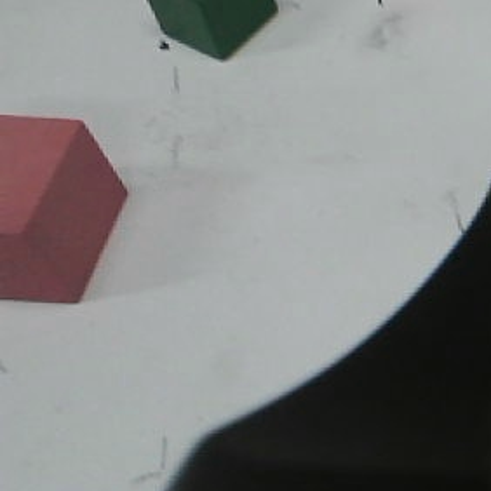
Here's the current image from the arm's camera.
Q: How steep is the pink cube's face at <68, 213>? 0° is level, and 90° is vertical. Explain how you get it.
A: Normal (right, down, forward): (0.93, 0.08, -0.36)
Up: (-0.27, -0.50, -0.82)
Result: 90°
